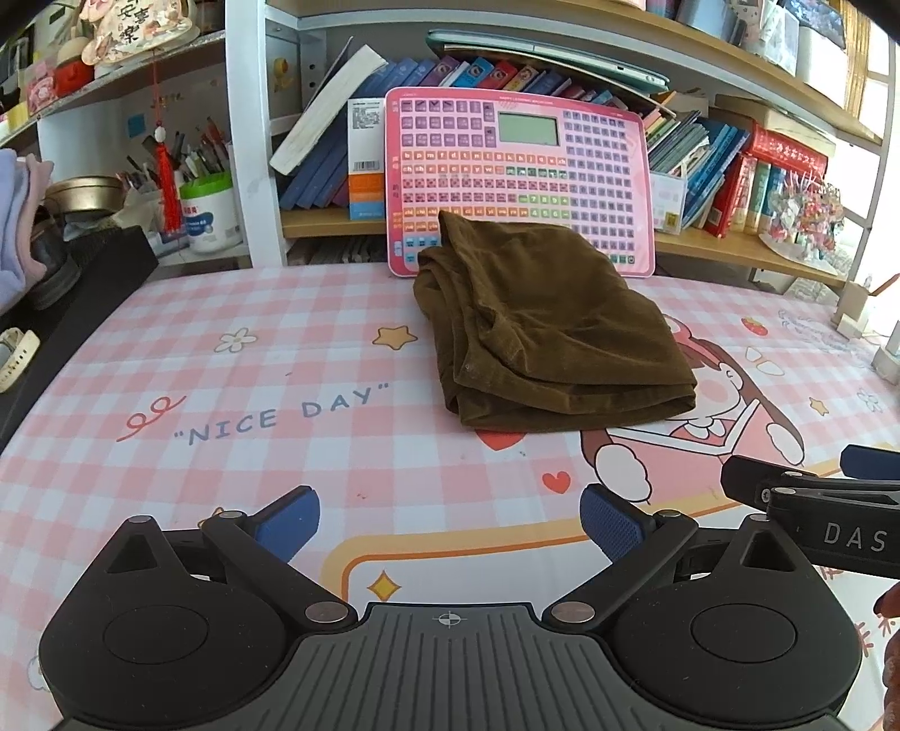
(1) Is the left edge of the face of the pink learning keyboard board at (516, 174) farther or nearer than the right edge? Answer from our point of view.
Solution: Nearer
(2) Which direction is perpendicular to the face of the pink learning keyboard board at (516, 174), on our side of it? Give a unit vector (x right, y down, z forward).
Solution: (0.15, 0.17, -0.97)
